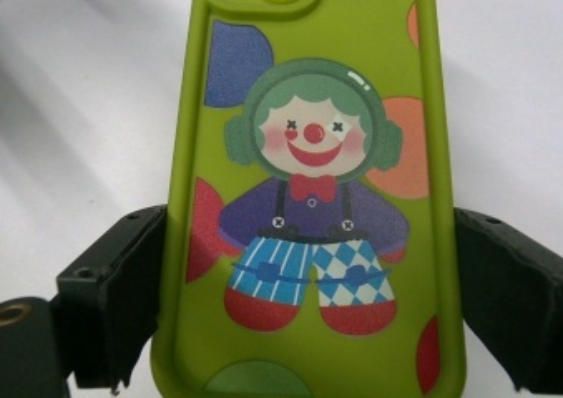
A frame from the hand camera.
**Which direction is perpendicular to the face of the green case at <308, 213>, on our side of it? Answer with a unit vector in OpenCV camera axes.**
(0.01, -0.20, -0.98)

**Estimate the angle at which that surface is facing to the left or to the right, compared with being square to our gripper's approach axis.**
2° to the left

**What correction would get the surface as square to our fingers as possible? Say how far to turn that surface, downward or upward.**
turn it 29° downward

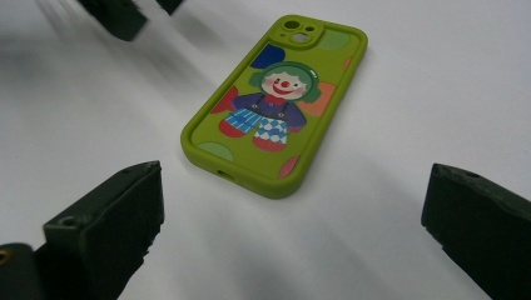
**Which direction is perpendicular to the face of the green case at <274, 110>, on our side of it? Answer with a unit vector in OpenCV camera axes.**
(-0.07, -0.57, -0.82)

